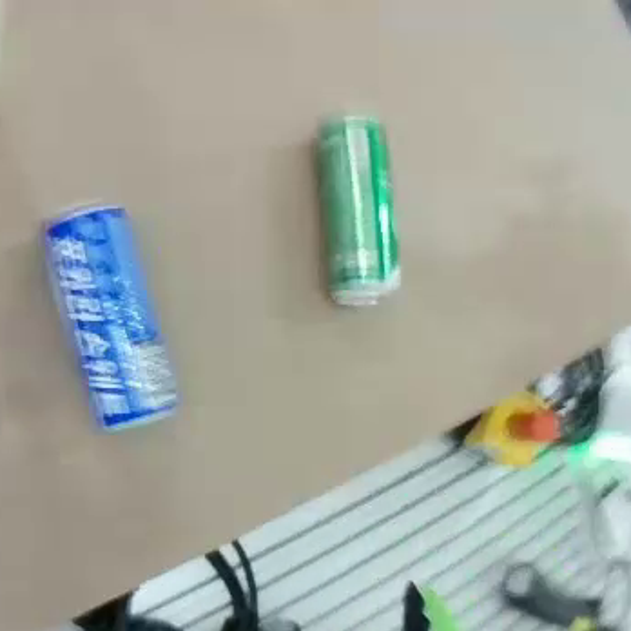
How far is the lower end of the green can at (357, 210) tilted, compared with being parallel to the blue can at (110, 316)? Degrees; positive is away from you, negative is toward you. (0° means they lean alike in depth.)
-6
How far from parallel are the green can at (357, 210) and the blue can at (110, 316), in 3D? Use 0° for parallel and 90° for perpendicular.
15°
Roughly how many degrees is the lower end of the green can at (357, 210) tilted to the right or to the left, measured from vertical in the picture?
right by 5°
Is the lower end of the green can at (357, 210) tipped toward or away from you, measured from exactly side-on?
toward
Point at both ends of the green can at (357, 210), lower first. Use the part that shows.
(364, 303) and (348, 116)
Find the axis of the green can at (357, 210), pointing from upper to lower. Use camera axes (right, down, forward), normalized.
x=0.05, y=0.99, z=-0.11
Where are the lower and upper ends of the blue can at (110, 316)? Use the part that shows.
(144, 423) and (76, 209)
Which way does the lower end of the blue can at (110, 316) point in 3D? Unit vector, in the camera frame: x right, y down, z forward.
x=0.30, y=0.95, z=-0.03
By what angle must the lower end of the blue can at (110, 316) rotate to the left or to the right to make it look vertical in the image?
turn it left by 18°
